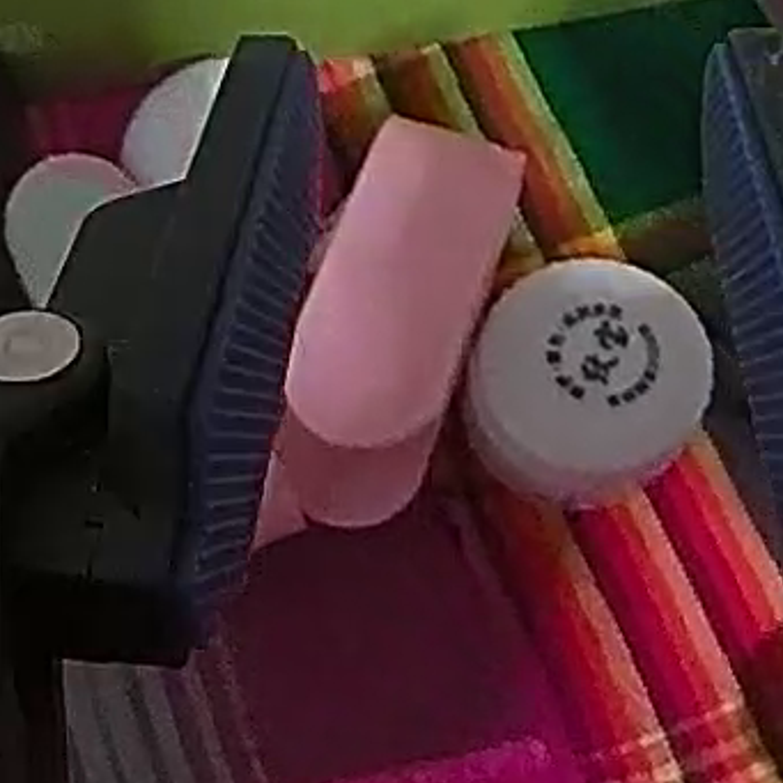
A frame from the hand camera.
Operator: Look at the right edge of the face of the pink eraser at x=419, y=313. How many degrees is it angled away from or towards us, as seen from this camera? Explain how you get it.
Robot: Normal (right, down, forward): [0.05, -0.44, -0.90]
Result: away from us by 5 deg
